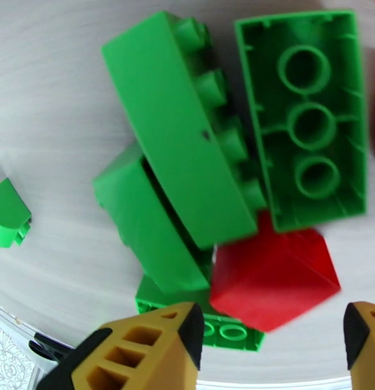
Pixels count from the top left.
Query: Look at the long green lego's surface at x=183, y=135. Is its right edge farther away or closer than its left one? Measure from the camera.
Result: closer
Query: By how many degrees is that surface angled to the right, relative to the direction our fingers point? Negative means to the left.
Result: 2
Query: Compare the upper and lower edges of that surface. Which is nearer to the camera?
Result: upper
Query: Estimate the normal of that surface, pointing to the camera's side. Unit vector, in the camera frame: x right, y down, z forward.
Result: x=-0.22, y=0.48, z=-0.85
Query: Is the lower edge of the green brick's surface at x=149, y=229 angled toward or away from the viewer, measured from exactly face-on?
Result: away
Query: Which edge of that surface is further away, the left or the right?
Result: left
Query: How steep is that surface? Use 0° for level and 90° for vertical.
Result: 1 deg
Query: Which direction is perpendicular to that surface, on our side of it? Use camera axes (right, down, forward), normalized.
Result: x=-0.21, y=0.47, z=-0.86
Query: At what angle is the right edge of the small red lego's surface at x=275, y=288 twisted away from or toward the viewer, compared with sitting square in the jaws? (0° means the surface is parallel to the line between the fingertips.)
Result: 3 deg away
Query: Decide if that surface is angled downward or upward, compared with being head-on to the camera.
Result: down
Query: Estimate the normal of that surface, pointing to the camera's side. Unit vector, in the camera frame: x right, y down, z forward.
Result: x=-0.20, y=0.46, z=-0.86
